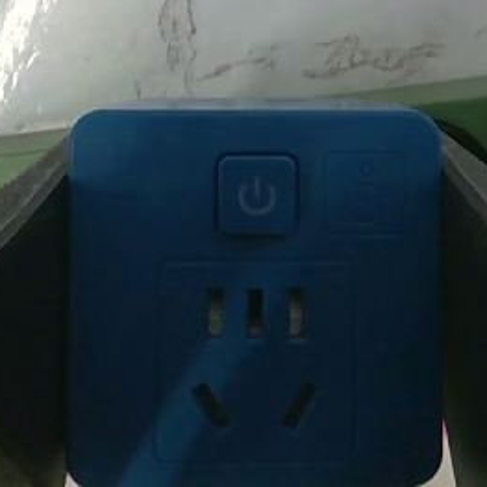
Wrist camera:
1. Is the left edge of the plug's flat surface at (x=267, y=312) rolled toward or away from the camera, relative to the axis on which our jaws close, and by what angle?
1° toward the camera
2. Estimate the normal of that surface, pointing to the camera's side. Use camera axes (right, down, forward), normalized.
[-0.01, 0.06, -1.00]
